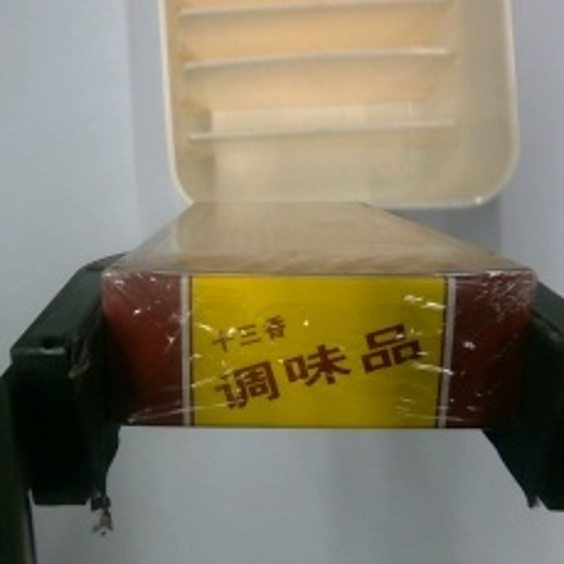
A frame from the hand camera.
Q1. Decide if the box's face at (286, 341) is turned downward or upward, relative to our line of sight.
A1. Down

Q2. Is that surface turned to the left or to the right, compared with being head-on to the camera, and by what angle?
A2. 2° right

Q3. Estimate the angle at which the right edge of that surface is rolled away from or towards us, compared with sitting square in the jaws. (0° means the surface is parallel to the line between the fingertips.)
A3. 3° towards

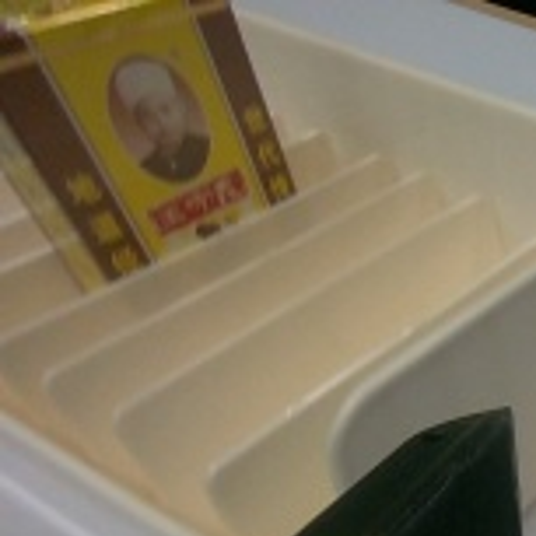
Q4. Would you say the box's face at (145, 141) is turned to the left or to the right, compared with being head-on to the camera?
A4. Right

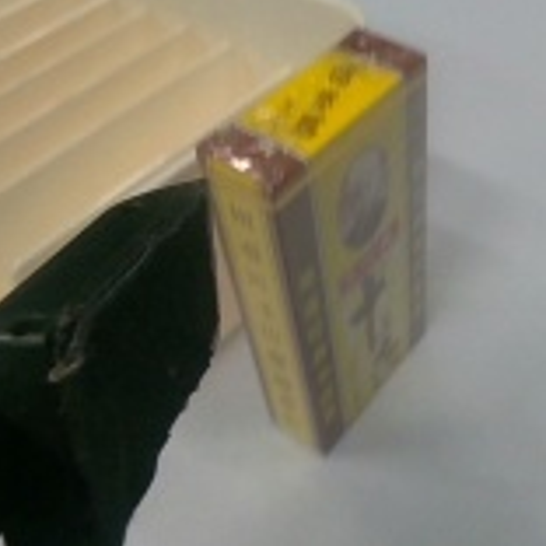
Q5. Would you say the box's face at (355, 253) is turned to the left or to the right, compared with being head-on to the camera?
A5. Right

